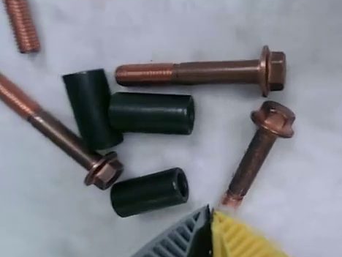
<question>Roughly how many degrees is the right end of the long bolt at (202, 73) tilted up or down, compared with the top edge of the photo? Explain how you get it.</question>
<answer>Ends: right (286, 71); left (114, 75)
Result: up by 2°</answer>
